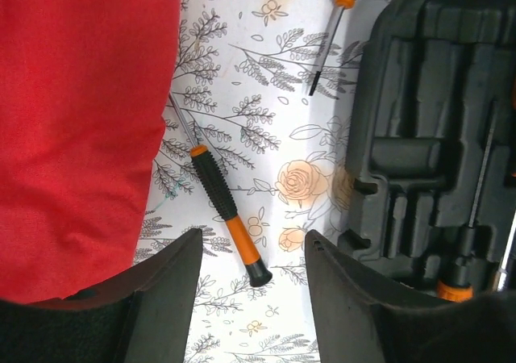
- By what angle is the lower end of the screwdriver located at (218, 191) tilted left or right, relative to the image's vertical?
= 26 deg right
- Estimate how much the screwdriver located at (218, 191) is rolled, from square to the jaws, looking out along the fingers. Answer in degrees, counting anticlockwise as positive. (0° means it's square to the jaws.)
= 28
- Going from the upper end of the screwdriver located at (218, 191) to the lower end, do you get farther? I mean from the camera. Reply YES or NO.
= YES
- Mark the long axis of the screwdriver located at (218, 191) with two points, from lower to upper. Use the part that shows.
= (264, 285) and (170, 93)
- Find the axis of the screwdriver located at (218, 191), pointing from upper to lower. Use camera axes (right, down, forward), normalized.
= [0.40, 0.89, 0.20]
